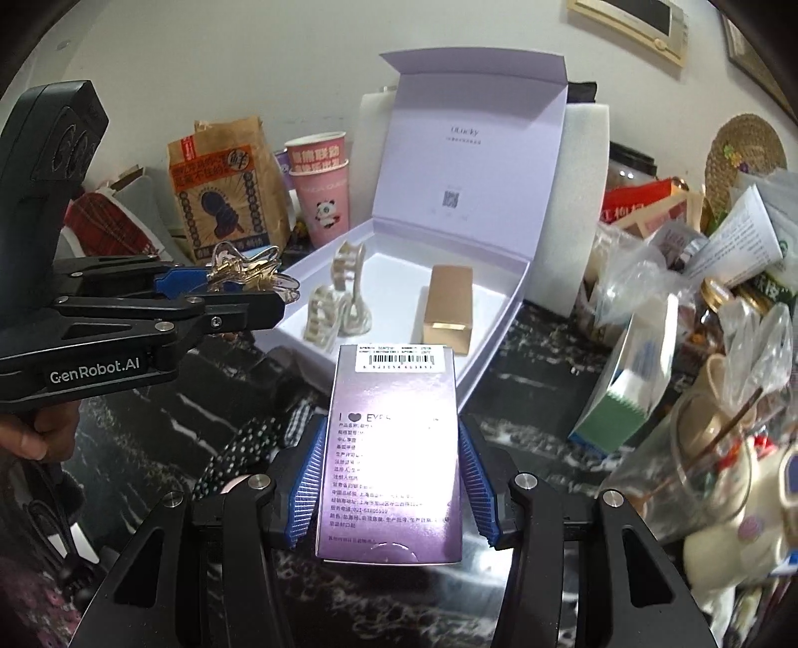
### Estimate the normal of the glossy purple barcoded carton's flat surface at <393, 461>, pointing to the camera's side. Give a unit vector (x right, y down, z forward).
(0.01, -0.62, -0.78)

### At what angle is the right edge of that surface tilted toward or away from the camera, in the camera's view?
0 degrees

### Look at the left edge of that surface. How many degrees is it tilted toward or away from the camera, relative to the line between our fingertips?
1 degree away

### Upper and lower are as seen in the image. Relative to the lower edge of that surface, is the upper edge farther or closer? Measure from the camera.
farther

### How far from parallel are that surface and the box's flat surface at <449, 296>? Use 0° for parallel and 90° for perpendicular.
10 degrees

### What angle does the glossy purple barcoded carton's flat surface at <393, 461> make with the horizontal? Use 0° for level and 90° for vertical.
9 degrees

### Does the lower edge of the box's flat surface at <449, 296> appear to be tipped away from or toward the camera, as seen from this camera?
toward

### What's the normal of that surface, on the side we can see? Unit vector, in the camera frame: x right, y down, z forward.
(-0.06, -0.73, -0.68)

